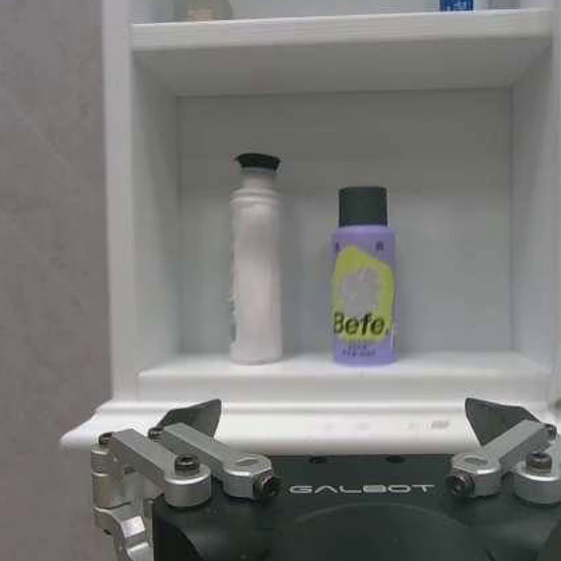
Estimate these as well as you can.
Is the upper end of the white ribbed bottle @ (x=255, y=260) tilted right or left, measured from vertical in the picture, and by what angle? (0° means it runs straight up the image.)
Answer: left by 1°
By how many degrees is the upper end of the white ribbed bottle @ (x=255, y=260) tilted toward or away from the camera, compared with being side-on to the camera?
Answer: away from the camera by 4°
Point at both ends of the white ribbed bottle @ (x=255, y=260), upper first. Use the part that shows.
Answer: (x=254, y=154) and (x=256, y=364)
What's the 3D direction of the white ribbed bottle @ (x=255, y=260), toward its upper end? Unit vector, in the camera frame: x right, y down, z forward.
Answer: (-0.01, -1.00, 0.03)
